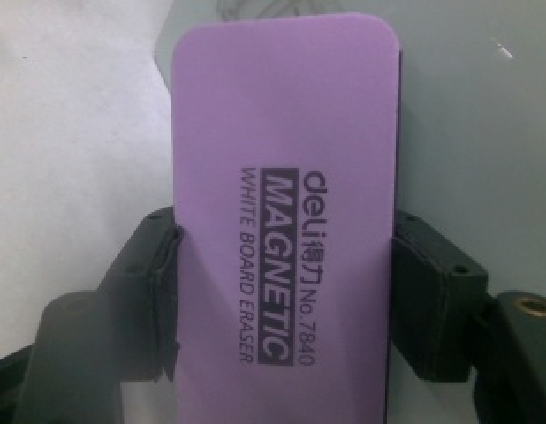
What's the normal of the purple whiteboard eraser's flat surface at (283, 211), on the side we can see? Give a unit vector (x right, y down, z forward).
(-0.03, 0.14, -0.99)

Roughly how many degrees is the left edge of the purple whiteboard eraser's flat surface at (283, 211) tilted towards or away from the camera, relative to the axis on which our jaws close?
away by 6 degrees

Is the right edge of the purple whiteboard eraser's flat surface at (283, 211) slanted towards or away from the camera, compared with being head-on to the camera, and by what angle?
0 degrees

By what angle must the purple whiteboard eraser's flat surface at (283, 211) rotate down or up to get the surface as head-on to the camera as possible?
turn it up by 8 degrees

